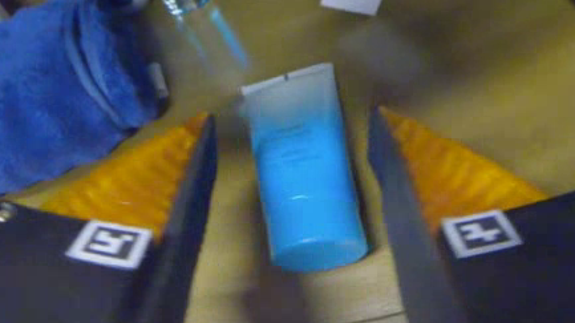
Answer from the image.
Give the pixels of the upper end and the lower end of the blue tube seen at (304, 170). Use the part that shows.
(294, 66) and (314, 271)
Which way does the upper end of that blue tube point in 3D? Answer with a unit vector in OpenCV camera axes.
(-0.04, -0.79, 0.61)
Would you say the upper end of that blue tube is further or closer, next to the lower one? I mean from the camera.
further
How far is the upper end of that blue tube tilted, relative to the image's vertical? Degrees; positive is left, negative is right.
6
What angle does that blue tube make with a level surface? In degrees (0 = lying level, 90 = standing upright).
6°
